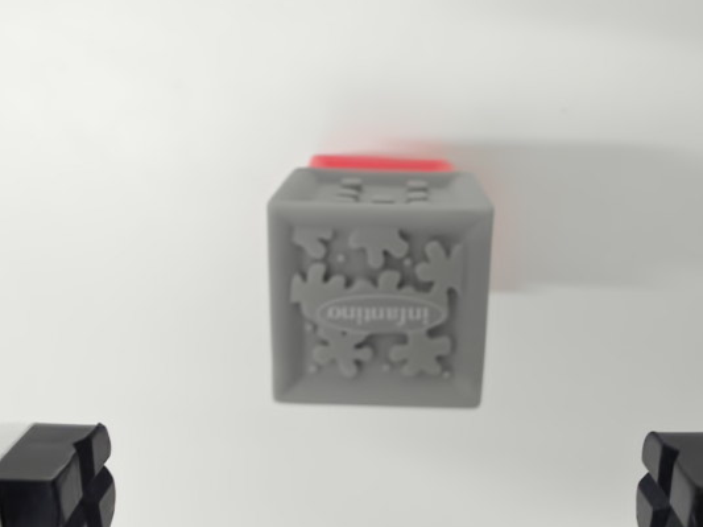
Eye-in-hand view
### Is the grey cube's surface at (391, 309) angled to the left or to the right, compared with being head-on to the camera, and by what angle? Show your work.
Normal (right, down, forward): (-0.06, 0.28, -0.96)
Result: 0°

